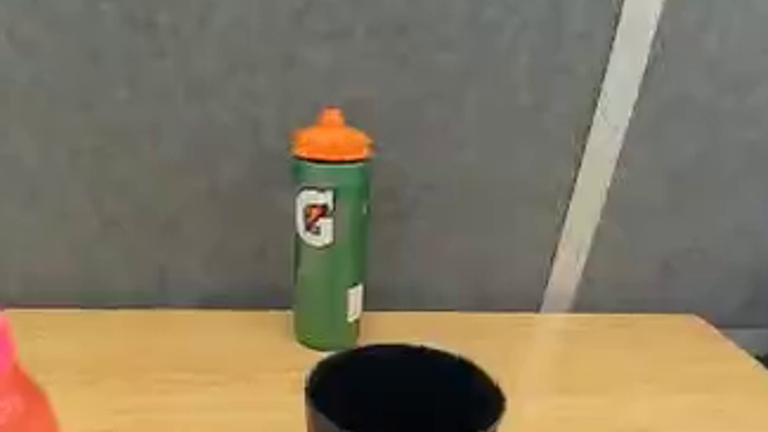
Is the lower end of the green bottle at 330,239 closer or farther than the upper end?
farther
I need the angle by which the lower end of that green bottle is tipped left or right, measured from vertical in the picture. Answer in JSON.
{"direction": "left", "degrees": 2}
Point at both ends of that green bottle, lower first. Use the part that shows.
327,350 and 334,109
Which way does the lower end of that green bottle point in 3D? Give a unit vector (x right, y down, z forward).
x=-0.07, y=0.97, z=0.23
